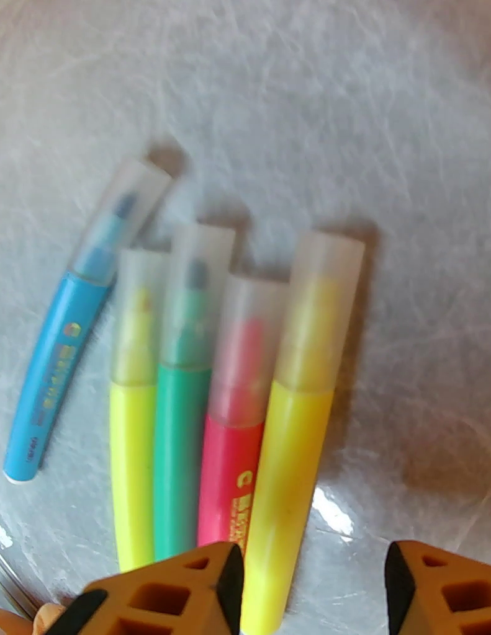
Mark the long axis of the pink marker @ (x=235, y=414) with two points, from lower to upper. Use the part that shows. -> (x=219, y=548) and (x=256, y=278)
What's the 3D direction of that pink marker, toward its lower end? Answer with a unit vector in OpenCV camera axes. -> x=-0.15, y=0.98, z=0.10
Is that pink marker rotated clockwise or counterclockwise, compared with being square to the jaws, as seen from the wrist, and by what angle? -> clockwise by 11 degrees
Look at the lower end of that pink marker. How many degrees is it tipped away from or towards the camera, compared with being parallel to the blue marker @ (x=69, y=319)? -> towards by 8 degrees
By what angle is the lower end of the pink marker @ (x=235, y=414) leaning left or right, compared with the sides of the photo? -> left by 8 degrees
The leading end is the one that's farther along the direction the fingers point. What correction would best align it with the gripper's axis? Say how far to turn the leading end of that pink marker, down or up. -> turn it down by 70 degrees
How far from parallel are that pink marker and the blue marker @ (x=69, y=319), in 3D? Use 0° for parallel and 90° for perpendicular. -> 26 degrees
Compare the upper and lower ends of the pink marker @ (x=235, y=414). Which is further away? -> lower
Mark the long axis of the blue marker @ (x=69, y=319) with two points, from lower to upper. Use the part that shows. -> (x=17, y=484) and (x=149, y=163)
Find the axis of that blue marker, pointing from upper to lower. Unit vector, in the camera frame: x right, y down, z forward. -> x=-0.53, y=0.81, z=0.27
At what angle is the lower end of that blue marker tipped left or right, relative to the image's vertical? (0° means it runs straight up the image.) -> left by 22 degrees
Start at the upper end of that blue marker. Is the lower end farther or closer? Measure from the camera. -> farther
